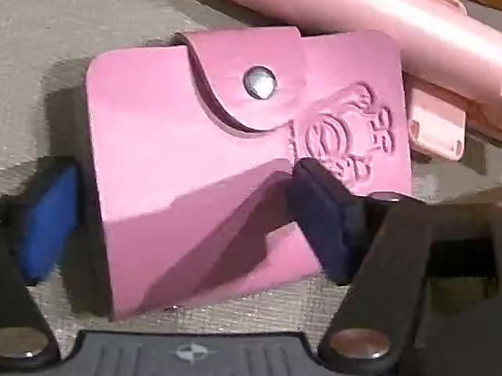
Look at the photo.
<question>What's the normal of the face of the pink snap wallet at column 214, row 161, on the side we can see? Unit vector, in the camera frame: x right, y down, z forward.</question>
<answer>[0.43, 0.02, -0.90]</answer>
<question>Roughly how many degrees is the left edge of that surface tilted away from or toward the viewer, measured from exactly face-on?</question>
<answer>toward by 22 deg</answer>
